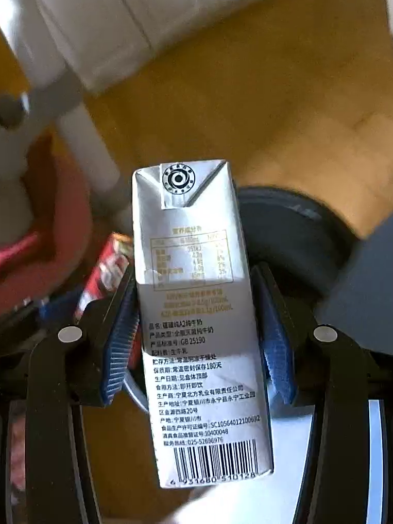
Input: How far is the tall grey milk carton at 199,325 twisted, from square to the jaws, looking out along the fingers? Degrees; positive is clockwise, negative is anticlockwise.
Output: -9
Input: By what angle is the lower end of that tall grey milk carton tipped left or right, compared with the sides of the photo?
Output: Right by 7 deg.
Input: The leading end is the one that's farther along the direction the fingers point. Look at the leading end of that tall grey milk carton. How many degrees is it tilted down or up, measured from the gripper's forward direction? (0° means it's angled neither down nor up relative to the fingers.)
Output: Up by 53 deg.
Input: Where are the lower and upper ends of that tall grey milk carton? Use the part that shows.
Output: 221,484 and 179,161
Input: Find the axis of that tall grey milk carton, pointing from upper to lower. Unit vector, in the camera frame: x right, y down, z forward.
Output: (0.13, 0.97, -0.18)
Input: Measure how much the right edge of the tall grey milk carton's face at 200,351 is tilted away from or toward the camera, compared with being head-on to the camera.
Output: Toward by 1 deg.
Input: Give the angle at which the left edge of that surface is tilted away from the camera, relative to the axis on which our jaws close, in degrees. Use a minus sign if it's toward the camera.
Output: 3
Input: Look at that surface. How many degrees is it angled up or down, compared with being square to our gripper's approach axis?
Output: Up by 37 deg.
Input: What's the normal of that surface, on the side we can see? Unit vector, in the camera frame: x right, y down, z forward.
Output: (-0.03, -0.19, -0.98)
